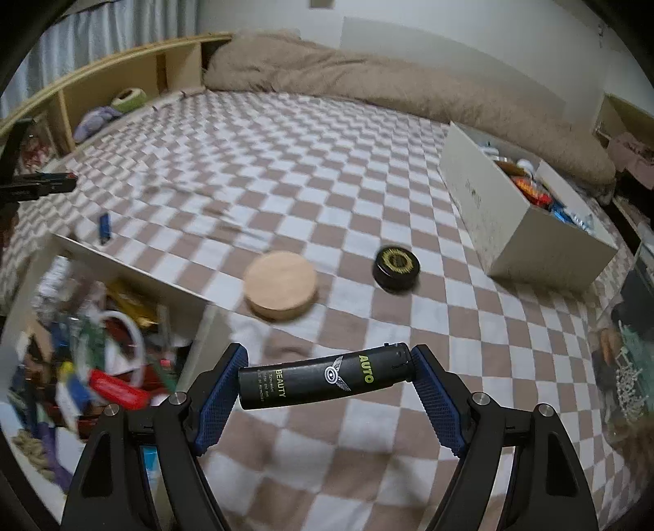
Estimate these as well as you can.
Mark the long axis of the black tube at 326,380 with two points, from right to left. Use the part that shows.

412,360 and 238,392

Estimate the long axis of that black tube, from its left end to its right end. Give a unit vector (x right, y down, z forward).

[0.98, -0.14, 0.15]

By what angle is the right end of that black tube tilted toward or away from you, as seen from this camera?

4 degrees away

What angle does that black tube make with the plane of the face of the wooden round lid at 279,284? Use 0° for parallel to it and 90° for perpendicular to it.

5 degrees

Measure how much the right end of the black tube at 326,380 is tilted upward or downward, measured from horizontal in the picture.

10 degrees up

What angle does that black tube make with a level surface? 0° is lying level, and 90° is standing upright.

4 degrees

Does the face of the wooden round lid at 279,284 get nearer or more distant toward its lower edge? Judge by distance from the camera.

nearer

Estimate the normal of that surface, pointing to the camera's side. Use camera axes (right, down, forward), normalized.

[0.10, -0.67, -0.74]

